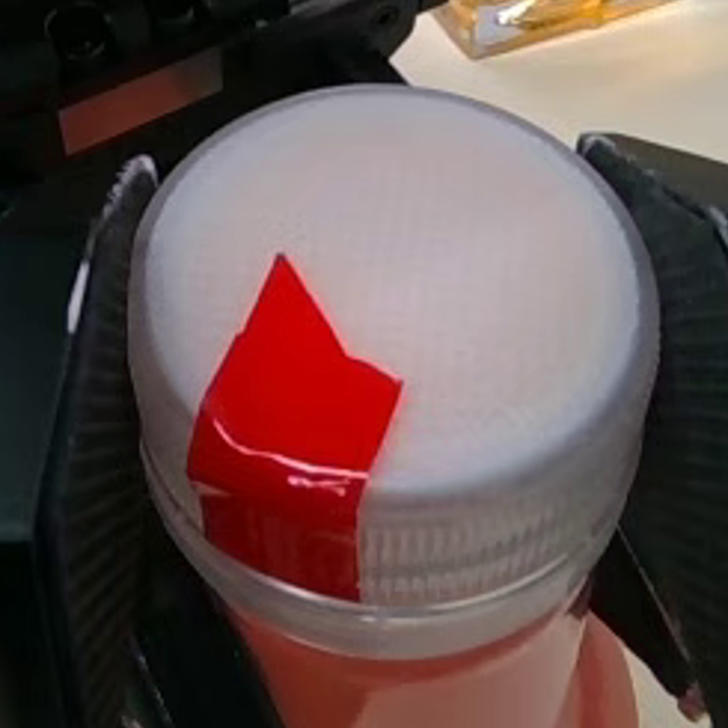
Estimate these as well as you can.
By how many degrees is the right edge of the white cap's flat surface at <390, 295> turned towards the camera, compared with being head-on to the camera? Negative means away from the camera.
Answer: 1
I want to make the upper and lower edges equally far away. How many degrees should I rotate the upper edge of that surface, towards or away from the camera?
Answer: Turn it towards the camera by 40°
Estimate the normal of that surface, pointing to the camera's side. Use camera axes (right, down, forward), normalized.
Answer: [-0.03, -0.60, -0.80]
